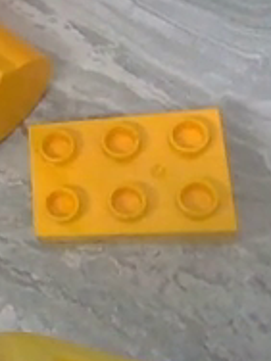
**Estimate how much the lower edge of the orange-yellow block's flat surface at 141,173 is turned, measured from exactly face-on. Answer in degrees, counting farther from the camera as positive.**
-15

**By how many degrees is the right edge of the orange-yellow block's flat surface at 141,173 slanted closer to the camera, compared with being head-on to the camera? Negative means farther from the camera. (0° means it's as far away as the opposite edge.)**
3

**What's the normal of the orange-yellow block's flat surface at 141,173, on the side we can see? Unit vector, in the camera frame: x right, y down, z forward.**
x=-0.06, y=-0.24, z=-0.97

